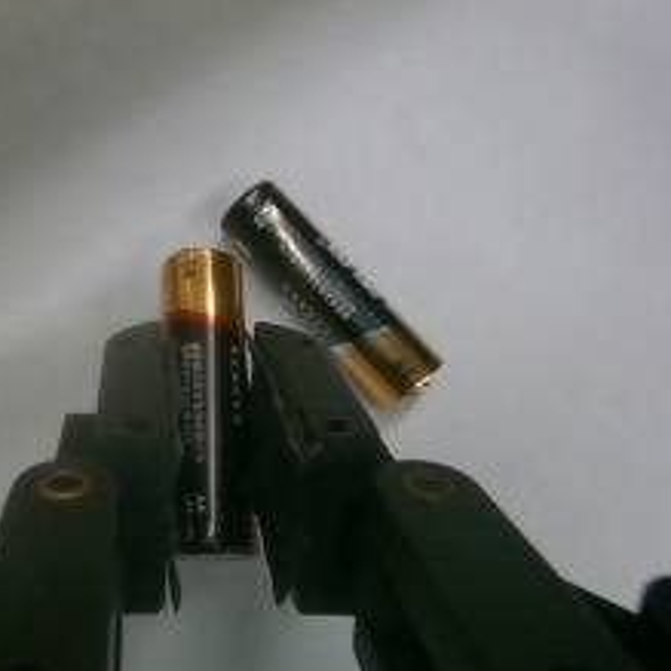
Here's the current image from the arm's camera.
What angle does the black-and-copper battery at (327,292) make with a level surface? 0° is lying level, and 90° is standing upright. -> 1 degree.
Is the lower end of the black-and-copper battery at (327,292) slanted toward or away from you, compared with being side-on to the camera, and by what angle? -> Toward me by 6 degrees.
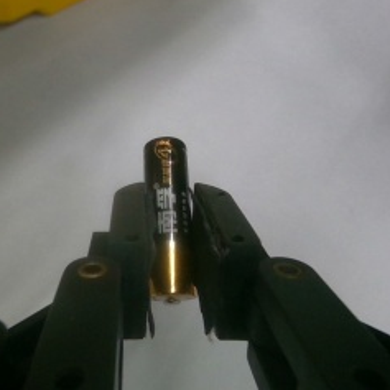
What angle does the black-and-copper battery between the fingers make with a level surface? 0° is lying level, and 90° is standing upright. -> 9 degrees.
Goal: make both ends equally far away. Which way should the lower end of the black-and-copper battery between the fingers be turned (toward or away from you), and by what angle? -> Turn it away from me by 10 degrees.
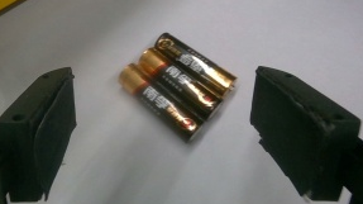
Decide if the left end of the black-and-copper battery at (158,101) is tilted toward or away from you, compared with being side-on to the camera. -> Away from me.
